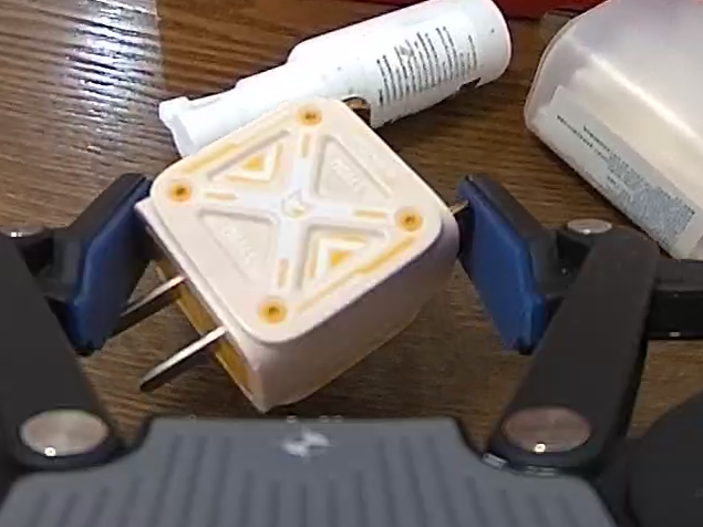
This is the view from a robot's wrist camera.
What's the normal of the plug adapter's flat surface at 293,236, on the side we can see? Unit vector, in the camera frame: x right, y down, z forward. x=0.03, y=-0.56, z=-0.83
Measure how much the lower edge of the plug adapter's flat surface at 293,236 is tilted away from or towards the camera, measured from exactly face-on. 36° towards the camera.
